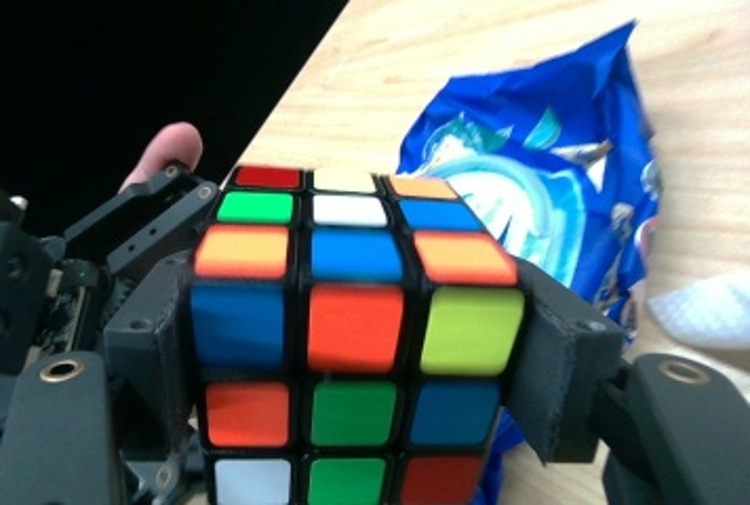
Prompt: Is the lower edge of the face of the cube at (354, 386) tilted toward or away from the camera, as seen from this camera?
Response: Away

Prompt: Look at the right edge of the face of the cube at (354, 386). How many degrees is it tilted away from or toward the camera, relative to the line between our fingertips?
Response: 2 degrees away

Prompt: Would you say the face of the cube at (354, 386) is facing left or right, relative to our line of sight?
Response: Right

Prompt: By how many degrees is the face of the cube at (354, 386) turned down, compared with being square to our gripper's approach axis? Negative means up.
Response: 5

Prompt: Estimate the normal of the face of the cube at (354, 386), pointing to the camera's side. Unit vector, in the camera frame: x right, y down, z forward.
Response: [0.18, 0.38, -0.91]

